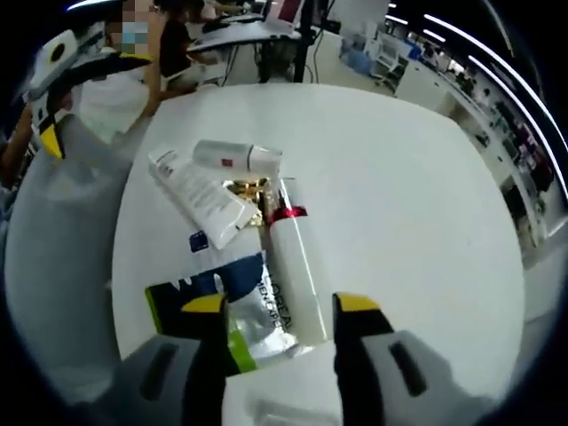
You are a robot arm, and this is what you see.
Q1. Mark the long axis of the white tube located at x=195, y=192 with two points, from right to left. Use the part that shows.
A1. x=239, y=233 and x=154, y=150

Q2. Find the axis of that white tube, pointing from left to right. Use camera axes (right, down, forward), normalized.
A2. (0.78, 0.61, -0.14)

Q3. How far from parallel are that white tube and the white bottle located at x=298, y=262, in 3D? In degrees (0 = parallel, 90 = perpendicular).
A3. 38°

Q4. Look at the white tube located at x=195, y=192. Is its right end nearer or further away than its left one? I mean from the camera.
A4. nearer

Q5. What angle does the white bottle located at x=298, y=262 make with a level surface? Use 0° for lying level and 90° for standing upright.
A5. 4°

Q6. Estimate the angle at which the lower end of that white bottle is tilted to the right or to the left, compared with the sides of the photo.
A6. 15° right

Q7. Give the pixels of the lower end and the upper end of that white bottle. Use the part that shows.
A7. x=319, y=344 and x=276, y=179

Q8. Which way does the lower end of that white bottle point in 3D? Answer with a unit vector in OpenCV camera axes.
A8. (0.24, 0.90, -0.36)

